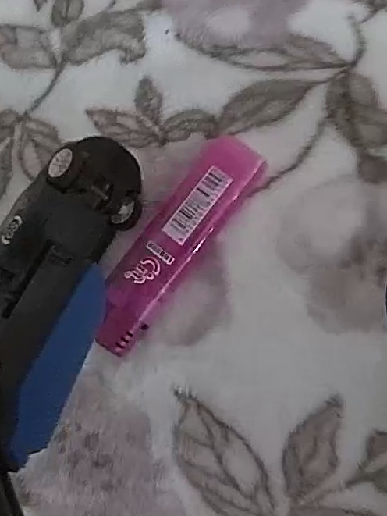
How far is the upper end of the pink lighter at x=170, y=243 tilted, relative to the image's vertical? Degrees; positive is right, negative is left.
35
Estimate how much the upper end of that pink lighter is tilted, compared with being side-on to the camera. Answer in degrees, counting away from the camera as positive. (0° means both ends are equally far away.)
0
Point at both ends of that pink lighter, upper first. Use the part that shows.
x=242, y=142 and x=99, y=344
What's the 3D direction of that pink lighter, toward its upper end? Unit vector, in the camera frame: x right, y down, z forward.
x=0.57, y=-0.82, z=0.00
